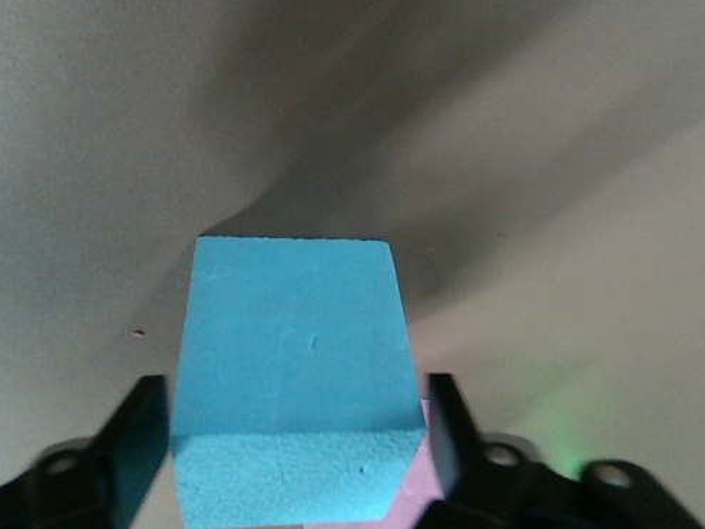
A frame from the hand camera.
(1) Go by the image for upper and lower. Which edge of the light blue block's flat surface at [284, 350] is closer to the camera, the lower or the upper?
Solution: the lower edge
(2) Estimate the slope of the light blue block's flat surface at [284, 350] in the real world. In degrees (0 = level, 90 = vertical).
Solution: 87 deg
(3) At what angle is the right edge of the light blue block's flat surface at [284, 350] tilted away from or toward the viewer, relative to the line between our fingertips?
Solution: 7 deg away from the viewer
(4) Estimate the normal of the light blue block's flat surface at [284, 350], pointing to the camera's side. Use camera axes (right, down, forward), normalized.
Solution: (0.14, -0.69, -0.71)
